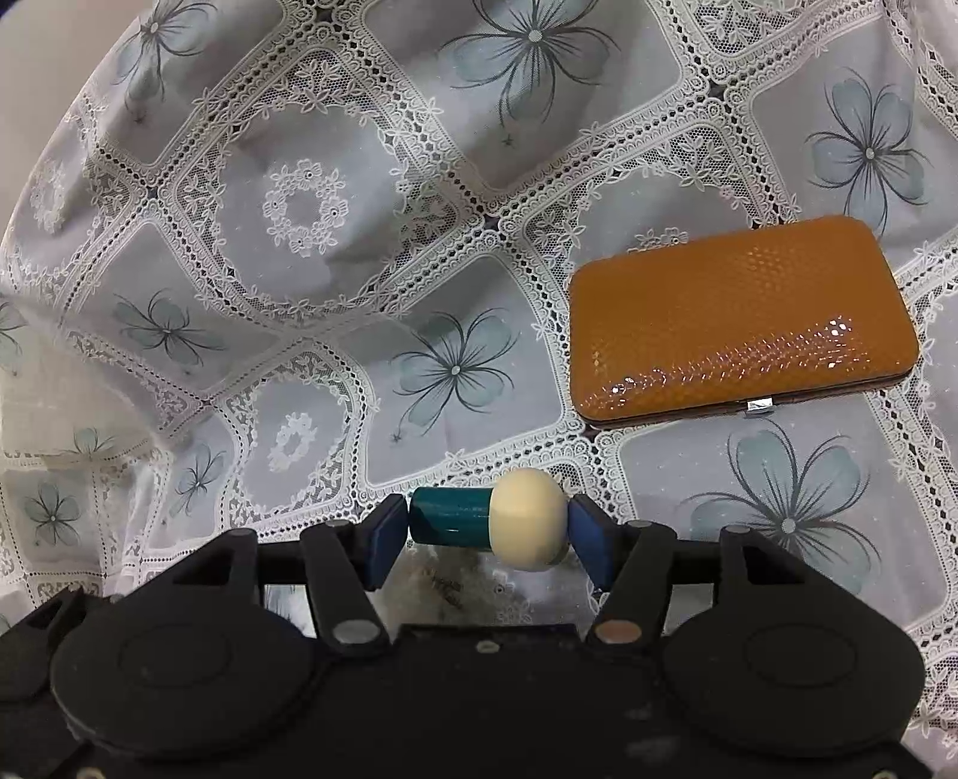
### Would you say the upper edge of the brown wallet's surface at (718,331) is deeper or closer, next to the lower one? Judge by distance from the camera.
Deeper

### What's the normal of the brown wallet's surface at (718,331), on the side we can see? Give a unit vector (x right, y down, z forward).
[-0.51, -0.36, -0.78]

